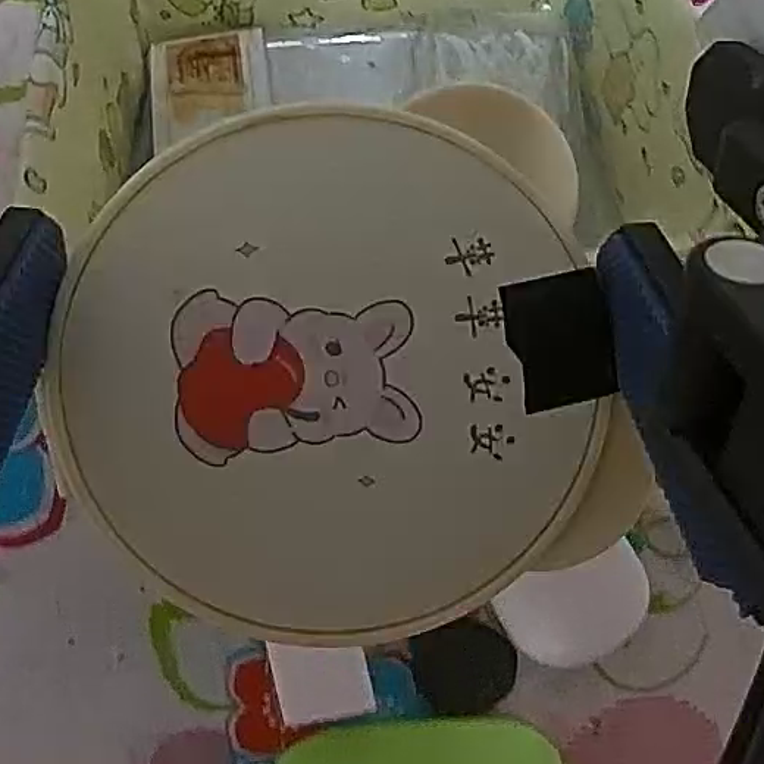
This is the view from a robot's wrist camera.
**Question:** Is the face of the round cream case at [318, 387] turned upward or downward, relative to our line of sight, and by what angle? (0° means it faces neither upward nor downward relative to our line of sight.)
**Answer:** Downward by 3°

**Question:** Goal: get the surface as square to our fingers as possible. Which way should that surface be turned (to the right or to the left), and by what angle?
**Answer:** Turn it to the right by 2°

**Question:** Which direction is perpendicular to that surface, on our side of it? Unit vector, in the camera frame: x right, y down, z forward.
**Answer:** [0.05, 0.04, -1.00]

